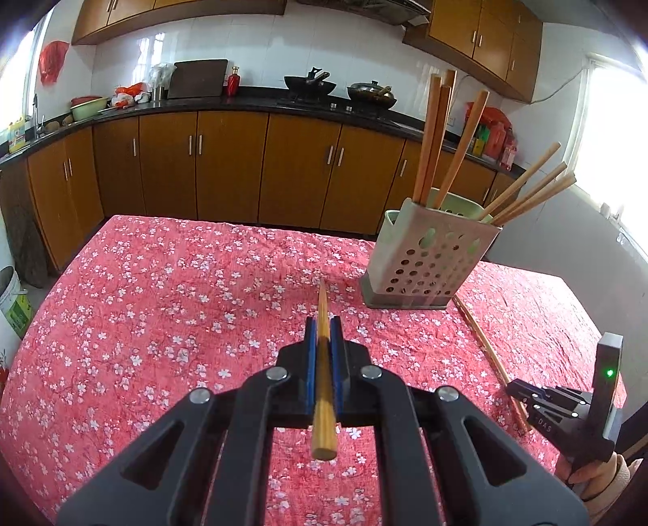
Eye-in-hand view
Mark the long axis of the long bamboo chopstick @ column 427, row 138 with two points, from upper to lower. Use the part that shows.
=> column 435, row 75 and column 415, row 202
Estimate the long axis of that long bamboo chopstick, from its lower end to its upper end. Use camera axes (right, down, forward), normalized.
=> (-0.13, -0.48, -0.87)
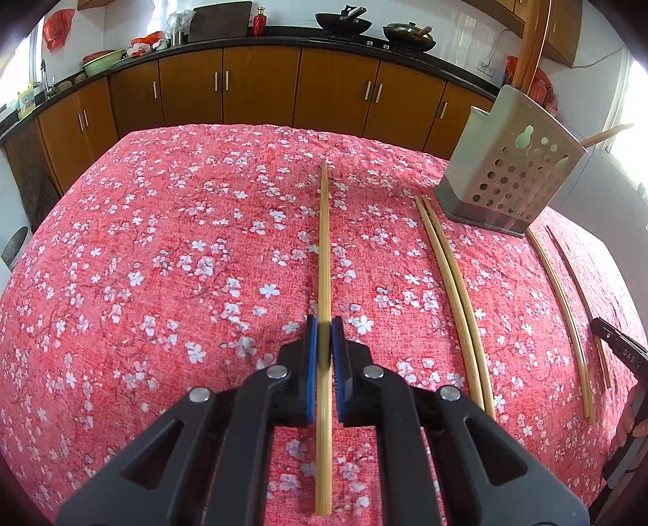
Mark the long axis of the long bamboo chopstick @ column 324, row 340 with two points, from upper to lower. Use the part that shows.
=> column 324, row 160 and column 323, row 516
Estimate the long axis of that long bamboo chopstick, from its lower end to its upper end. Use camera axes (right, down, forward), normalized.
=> (0.00, -0.78, 0.62)
